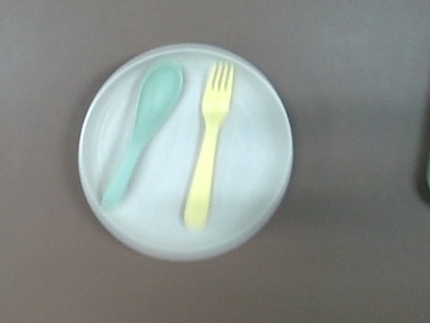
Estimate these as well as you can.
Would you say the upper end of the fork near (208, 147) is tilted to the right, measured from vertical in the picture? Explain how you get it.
Ends: upper (223, 61); lower (193, 229)
Result: Yes.
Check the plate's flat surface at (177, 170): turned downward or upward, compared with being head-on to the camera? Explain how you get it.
Normal (right, down, forward): [0.18, 0.15, -0.97]
Result: Down.
